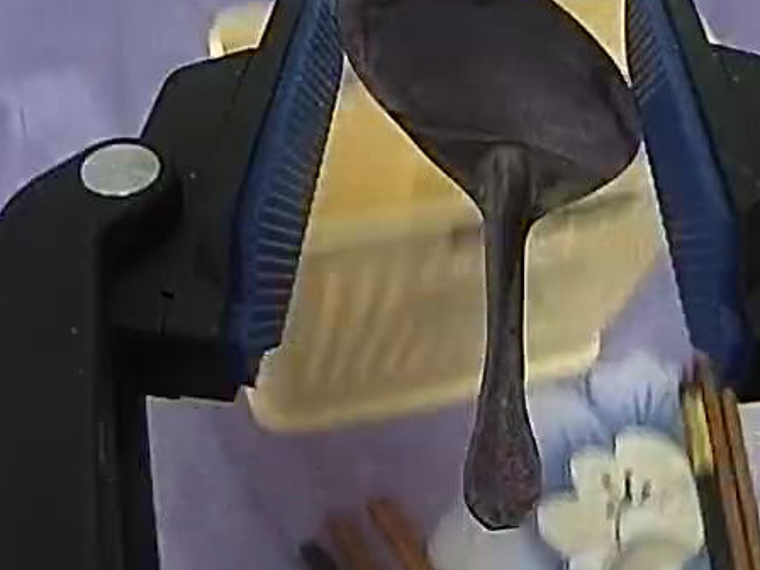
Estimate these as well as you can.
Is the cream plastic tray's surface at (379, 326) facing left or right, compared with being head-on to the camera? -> right
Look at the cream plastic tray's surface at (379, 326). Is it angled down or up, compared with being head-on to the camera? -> down
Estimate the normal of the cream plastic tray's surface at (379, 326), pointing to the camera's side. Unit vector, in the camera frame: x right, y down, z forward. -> x=0.25, y=0.89, z=-0.38
